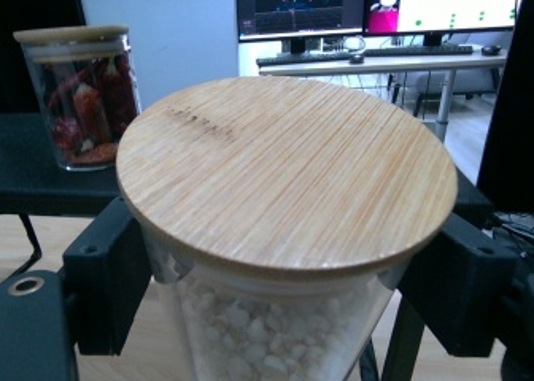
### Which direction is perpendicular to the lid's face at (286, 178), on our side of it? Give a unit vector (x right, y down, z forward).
(0.07, -0.76, -0.65)

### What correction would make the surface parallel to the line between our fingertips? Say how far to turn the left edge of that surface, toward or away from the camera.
turn it away from the camera by 1°

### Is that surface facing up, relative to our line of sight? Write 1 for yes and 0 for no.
1

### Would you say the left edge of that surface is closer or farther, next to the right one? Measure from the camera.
closer

